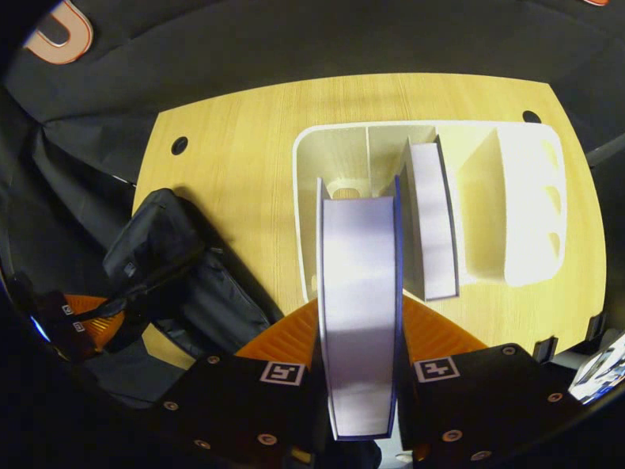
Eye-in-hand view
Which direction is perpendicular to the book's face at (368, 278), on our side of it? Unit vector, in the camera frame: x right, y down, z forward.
x=-0.19, y=-0.08, z=-0.98
